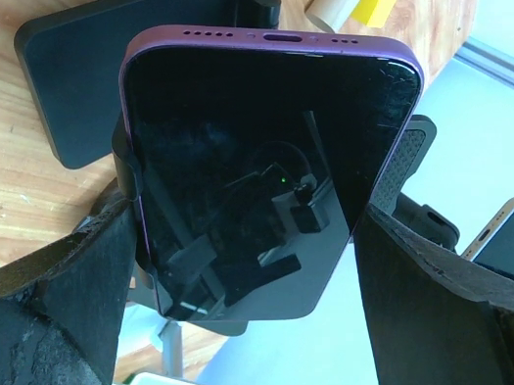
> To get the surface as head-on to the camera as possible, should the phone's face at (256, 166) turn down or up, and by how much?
Turn it up by 43°
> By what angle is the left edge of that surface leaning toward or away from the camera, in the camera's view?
Toward by 2°
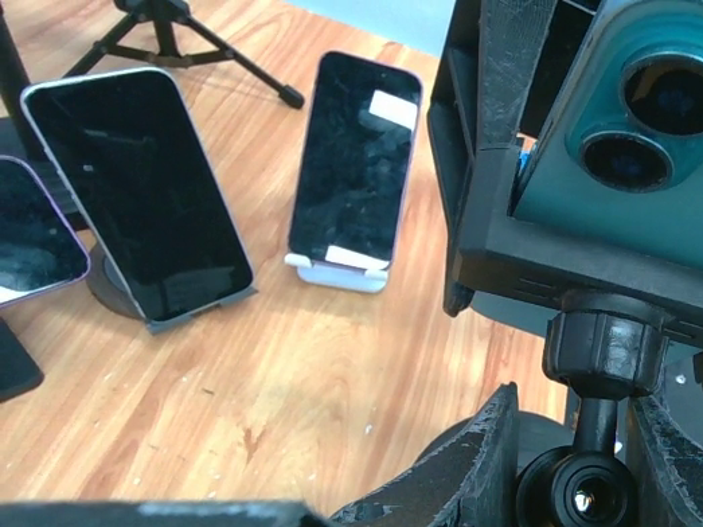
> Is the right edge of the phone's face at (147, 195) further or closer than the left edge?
Further
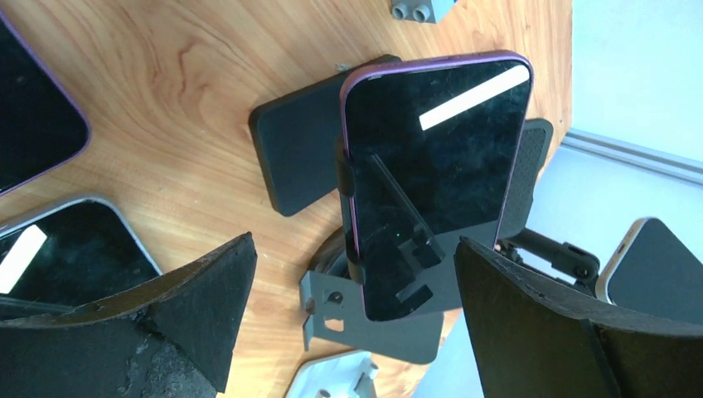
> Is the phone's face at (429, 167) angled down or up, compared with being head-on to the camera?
Down
